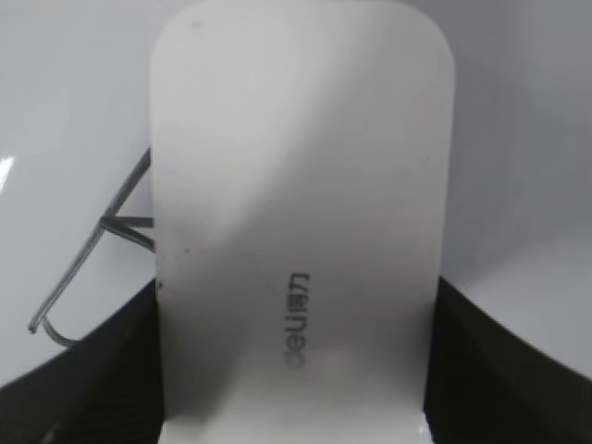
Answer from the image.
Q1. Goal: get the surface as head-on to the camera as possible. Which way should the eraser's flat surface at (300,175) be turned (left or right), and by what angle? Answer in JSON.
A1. {"turn": "none", "degrees": 0}

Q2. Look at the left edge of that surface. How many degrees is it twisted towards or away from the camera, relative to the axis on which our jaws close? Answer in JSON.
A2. {"direction": "away", "degrees": 2}

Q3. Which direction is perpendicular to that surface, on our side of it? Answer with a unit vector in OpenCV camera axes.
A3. (-0.01, 0.15, -0.99)

